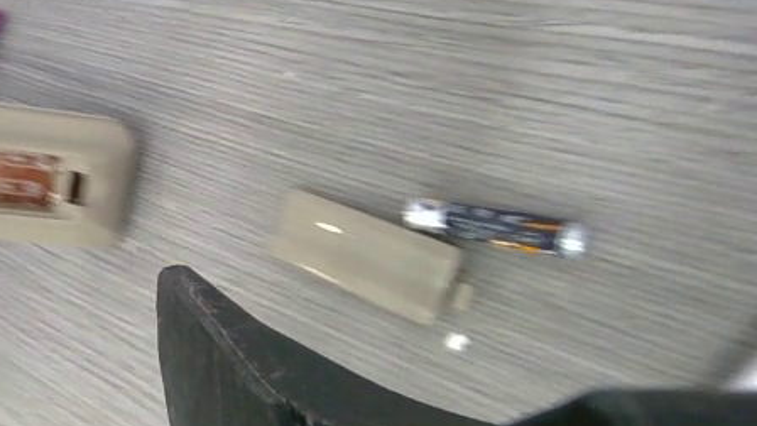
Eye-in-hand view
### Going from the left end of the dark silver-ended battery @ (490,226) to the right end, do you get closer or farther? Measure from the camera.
closer

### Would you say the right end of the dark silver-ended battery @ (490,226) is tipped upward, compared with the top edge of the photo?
no

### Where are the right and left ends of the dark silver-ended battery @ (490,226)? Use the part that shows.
(587,245) and (403,210)

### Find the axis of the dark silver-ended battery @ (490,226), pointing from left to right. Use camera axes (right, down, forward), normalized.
(0.94, 0.19, -0.29)

